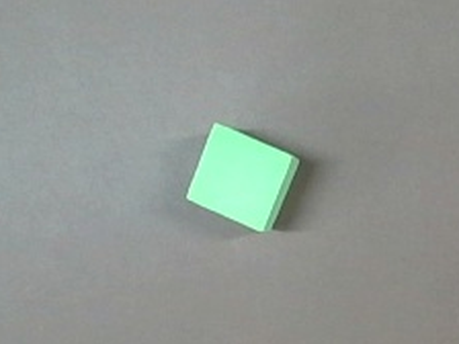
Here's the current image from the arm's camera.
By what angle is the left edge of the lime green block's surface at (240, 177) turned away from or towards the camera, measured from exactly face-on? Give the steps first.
Normal (right, down, forward): (-0.18, -0.02, -0.98)
Result: 10° away
